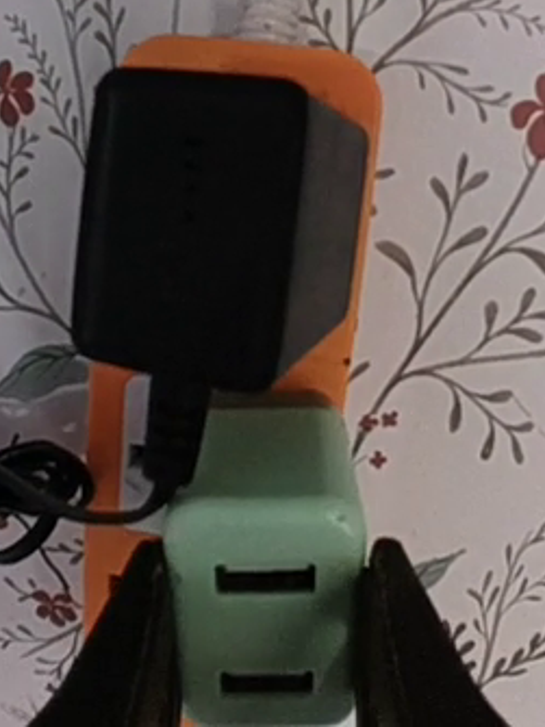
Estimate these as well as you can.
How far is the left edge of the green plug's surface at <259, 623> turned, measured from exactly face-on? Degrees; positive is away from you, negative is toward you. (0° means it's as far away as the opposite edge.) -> 1
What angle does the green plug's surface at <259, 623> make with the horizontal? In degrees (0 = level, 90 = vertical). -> 5°
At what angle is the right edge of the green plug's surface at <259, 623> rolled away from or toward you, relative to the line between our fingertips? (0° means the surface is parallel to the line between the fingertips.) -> 0°
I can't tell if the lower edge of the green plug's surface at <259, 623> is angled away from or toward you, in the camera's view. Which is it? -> Away from me
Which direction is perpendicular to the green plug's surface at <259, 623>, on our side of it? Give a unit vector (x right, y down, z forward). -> [0.00, 0.31, -0.95]
